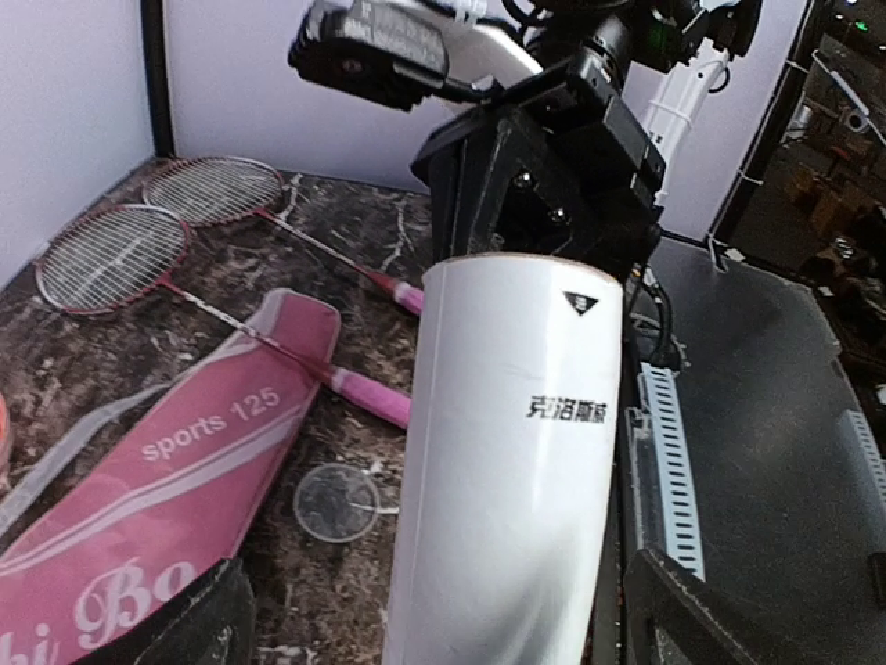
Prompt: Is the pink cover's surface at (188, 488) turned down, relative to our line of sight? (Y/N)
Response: N

